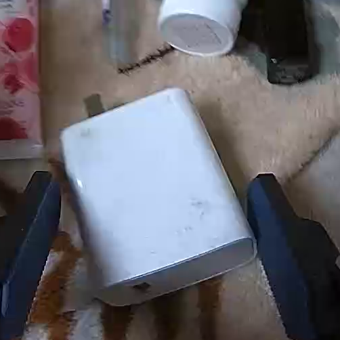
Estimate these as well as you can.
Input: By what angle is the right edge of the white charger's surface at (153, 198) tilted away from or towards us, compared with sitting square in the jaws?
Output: 13 degrees towards us
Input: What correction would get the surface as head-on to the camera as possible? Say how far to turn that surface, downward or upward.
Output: turn it 21 degrees downward
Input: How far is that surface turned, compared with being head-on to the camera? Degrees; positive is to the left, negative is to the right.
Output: 14
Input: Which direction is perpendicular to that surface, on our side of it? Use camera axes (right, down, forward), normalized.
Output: x=-0.19, y=-0.41, z=-0.89
